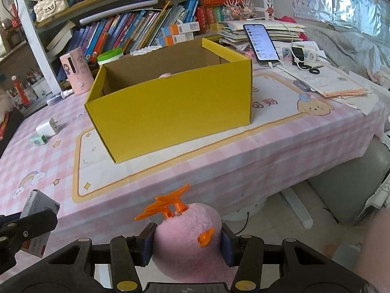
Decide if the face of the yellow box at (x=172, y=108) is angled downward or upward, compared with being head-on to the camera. downward
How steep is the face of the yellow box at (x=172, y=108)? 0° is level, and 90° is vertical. 89°
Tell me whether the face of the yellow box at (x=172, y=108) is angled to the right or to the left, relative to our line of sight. to the right
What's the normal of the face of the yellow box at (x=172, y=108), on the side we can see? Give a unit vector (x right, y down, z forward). (0.29, 0.63, -0.73)
